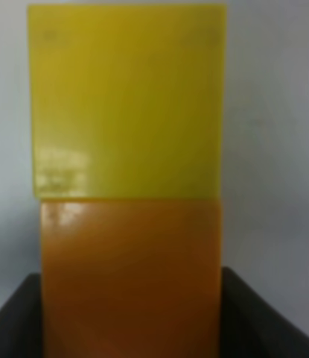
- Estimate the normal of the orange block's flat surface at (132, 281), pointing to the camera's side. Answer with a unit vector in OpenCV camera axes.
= (0.09, 0.08, -0.99)
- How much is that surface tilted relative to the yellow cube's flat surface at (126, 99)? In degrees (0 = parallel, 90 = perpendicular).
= 3°.
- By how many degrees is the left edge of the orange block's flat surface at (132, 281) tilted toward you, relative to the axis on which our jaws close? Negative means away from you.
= -1
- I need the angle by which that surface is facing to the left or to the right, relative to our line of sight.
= 2° to the right.
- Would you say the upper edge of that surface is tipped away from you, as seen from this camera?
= No.
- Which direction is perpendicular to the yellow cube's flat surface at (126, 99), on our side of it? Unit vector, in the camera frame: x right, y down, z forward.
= (0.07, 0.12, -0.99)
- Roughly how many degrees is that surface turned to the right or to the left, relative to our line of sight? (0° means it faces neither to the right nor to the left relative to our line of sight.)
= 0°.
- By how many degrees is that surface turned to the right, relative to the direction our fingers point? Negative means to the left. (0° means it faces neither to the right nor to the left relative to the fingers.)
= -2
